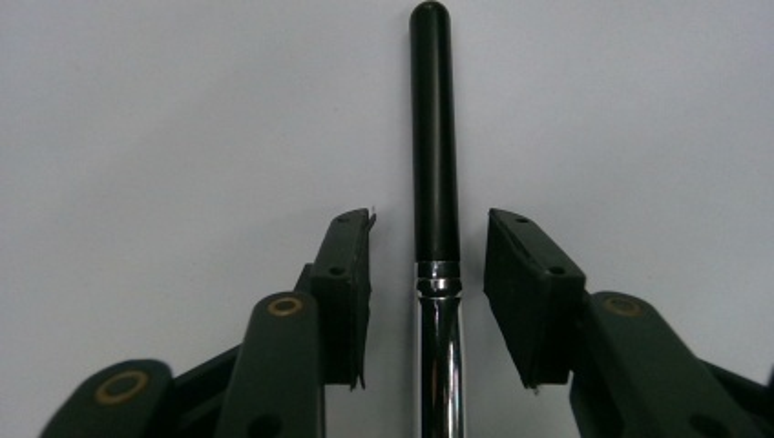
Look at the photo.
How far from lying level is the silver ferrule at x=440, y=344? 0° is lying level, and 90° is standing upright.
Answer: 2°.
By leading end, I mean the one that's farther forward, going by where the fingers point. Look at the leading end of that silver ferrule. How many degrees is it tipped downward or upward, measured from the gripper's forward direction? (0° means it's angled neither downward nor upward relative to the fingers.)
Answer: 64° up.
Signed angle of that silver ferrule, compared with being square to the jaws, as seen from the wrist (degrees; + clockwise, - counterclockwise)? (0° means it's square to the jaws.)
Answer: 1
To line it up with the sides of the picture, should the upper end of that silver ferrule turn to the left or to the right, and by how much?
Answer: 0°.
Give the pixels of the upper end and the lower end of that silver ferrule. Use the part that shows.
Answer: x=440, y=261 and x=441, y=437
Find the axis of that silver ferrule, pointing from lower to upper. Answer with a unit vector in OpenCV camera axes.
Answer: (0.01, -0.99, 0.14)
